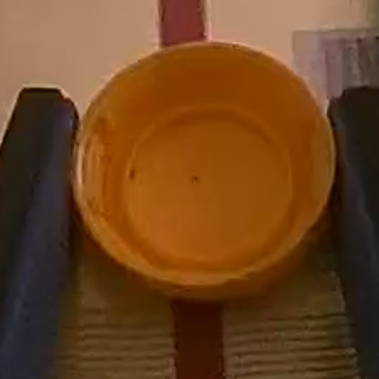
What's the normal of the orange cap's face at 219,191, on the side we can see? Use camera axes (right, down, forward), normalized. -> [-0.14, -0.04, -0.99]
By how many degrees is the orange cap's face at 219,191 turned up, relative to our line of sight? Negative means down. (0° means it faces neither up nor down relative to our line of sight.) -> 2
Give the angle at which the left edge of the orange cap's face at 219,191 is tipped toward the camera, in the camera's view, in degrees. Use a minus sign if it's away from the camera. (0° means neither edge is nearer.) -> -6
